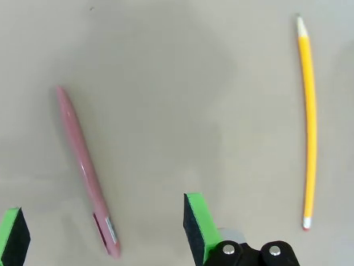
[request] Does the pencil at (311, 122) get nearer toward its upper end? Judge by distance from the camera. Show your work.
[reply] Ends: upper (298, 15); lower (305, 230)
Axis, lower to upper (right, down, forward): [-0.22, -0.89, -0.40]
Result: yes
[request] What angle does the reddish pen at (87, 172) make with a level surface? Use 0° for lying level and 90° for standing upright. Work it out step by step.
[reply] Ends: lower (116, 258); upper (60, 85)
Axis, upper to lower (right, down, forward): [0.16, 0.90, 0.40]
Up: [0.18, 0.37, -0.91]
Result: 0°
